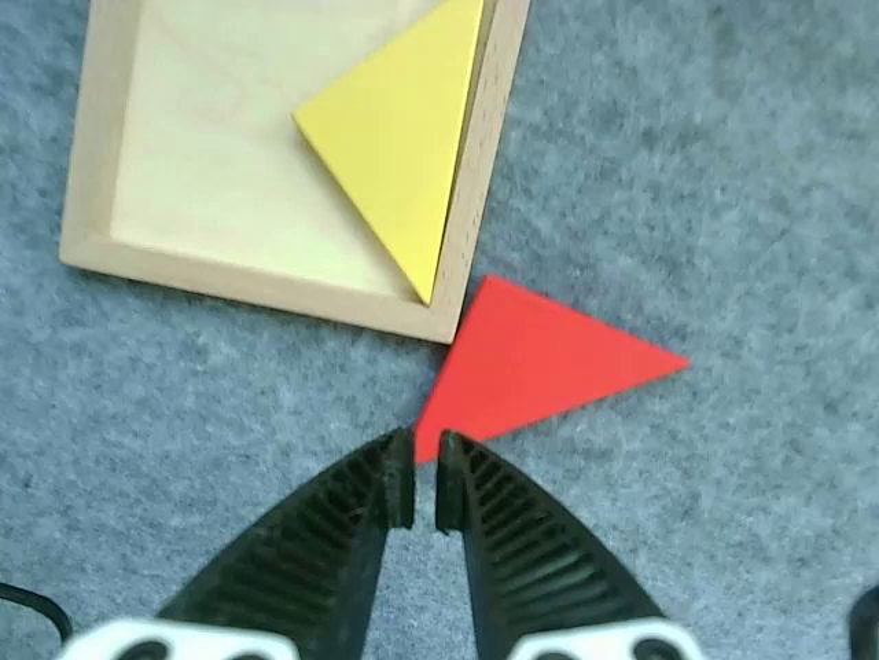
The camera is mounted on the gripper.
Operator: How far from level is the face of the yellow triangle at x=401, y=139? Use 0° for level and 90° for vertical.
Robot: 2 degrees.
